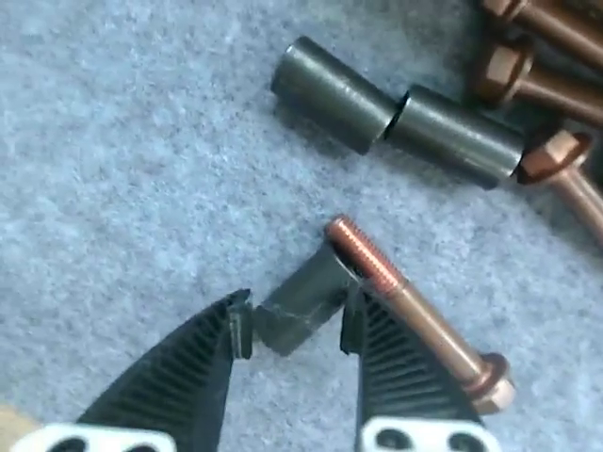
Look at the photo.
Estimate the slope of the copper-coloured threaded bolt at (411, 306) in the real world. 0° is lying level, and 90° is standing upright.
2 degrees
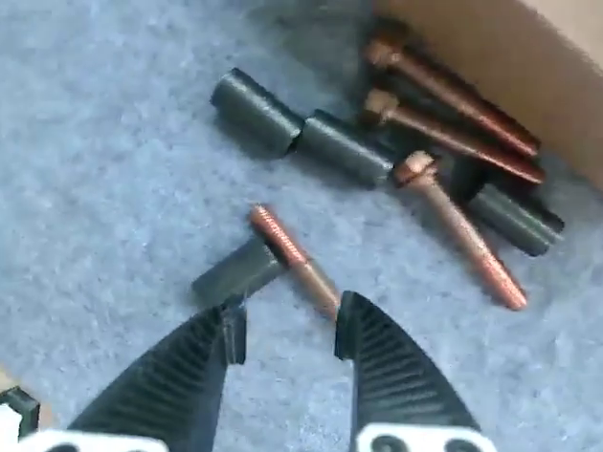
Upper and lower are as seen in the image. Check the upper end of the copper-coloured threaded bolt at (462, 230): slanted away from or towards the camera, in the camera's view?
towards
